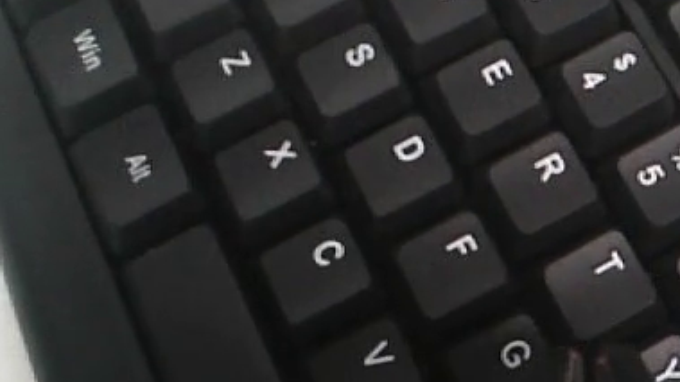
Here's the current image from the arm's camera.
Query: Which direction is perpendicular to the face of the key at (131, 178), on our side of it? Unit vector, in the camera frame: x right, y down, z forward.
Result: [-0.37, -0.26, -0.89]
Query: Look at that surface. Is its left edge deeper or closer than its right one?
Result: Deeper
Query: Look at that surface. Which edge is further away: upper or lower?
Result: The upper edge
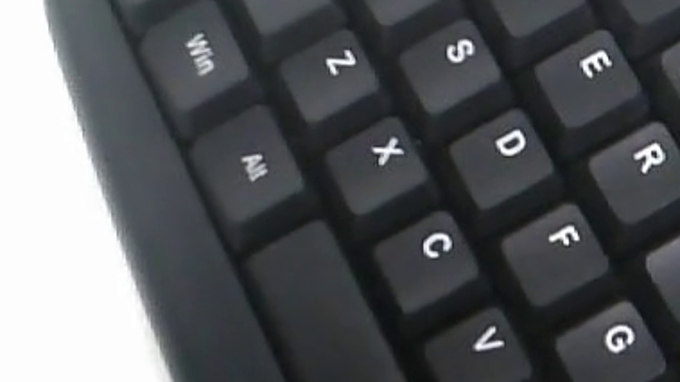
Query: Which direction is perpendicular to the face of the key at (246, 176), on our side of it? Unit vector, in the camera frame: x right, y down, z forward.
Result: [-0.42, -0.30, -0.86]
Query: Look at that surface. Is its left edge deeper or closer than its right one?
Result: Deeper
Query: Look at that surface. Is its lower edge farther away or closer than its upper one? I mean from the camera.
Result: Closer
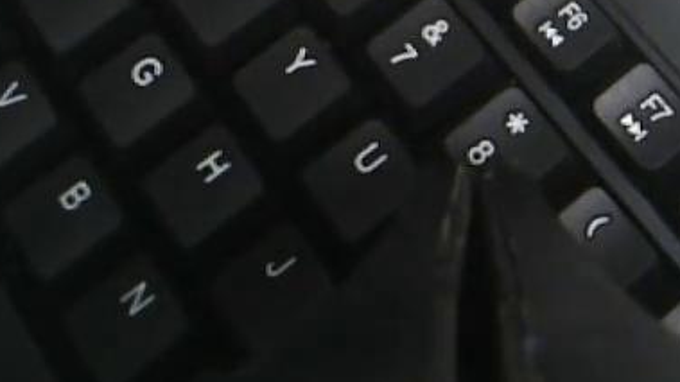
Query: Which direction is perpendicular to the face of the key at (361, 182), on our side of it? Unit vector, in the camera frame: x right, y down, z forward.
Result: [-0.18, -0.14, -0.97]
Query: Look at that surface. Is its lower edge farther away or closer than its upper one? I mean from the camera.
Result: Closer
